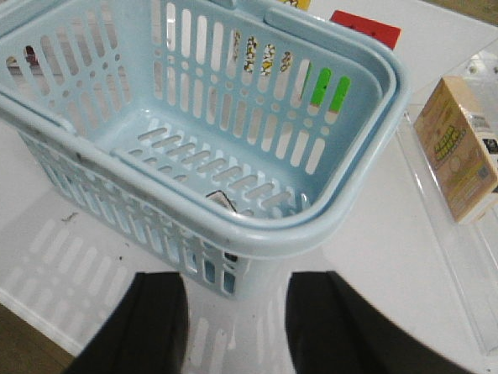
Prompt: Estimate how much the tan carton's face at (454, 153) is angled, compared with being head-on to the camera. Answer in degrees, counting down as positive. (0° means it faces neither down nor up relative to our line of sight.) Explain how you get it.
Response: Normal (right, down, forward): [-0.99, -0.01, -0.16]
Result: -4

